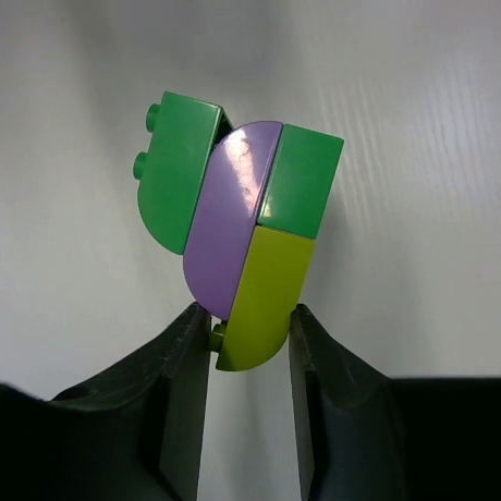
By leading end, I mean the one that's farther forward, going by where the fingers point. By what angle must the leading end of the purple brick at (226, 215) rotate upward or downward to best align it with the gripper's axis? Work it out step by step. Ends: upper (252, 114); lower (200, 313)
Axis, lower to upper (right, down, forward): x=0.26, y=-0.96, z=-0.07
Fingers: x=0.02, y=-0.75, z=0.66
Result: Turn it 45° down.
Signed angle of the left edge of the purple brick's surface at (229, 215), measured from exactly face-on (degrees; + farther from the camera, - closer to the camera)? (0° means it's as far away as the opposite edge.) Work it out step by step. Normal (right, down, forward): x=-0.10, y=0.05, z=-0.99
Result: 8
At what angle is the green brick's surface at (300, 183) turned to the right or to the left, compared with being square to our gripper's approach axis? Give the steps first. Normal (right, down, forward): x=-0.05, y=0.05, z=-1.00
Fingers: x=0.02, y=-0.75, z=0.66
Result: 0°.
